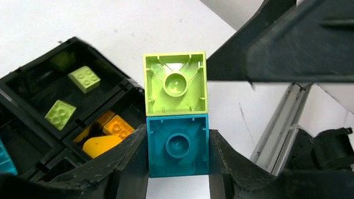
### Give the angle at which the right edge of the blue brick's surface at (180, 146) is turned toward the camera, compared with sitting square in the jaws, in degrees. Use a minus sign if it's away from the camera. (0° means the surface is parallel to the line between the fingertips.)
-1

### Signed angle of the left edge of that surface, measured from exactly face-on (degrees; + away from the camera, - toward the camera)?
1

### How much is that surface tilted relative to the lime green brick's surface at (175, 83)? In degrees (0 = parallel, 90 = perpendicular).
2°

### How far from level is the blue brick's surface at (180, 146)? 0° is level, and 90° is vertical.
37°

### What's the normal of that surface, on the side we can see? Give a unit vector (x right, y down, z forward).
(-0.04, -0.01, -1.00)

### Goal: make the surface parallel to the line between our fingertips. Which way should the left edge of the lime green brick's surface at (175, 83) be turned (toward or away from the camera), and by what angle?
Turn it toward the camera by 1°

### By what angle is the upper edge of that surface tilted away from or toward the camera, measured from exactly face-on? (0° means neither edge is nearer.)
Away from the camera by 5°

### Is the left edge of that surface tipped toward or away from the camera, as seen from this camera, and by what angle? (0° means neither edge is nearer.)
Away from the camera by 4°

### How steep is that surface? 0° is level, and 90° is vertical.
38°

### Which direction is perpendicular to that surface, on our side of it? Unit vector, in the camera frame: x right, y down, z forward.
(-0.07, -0.02, -1.00)

